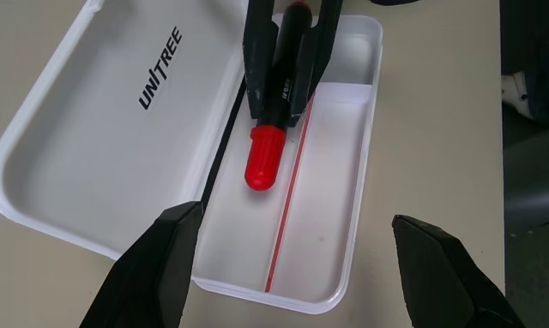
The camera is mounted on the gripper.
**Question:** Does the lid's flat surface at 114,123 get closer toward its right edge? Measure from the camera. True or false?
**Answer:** False

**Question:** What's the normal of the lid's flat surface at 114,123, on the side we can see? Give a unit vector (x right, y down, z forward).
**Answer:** x=0.88, y=-0.05, z=-0.48

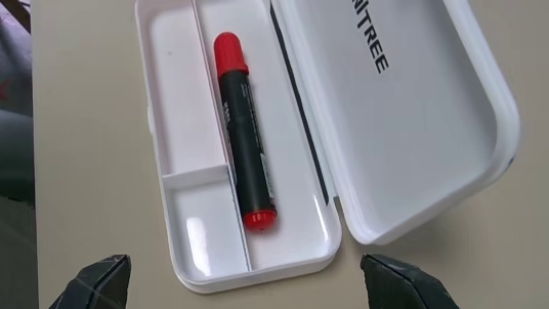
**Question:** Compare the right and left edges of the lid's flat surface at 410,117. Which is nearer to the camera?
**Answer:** Right

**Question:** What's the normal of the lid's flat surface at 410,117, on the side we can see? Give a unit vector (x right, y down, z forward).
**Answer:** x=-0.92, y=-0.03, z=-0.39

